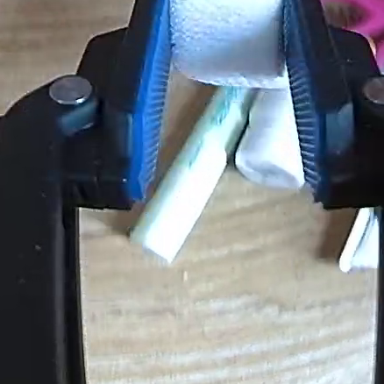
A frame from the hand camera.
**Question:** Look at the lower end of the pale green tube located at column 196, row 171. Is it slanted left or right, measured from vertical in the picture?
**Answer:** left

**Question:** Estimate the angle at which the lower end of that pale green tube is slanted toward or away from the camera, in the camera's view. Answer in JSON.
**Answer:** {"direction": "toward", "degrees": 17}

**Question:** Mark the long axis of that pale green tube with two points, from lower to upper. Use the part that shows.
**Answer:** column 148, row 255 and column 241, row 85

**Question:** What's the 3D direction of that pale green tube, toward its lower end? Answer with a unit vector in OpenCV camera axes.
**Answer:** x=-0.44, y=0.86, z=-0.24

